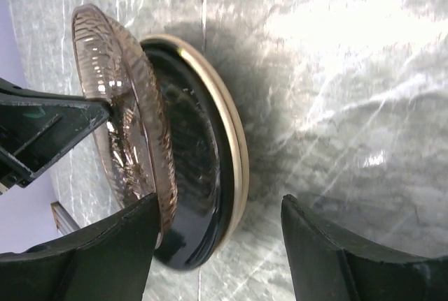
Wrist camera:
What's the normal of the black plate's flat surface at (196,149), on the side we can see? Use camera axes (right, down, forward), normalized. (-0.74, 0.20, -0.64)
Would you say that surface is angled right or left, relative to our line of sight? left
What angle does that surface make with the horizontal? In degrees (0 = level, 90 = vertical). 3 degrees
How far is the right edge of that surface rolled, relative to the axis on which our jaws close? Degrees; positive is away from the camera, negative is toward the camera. -46
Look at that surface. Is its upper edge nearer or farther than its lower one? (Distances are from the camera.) nearer
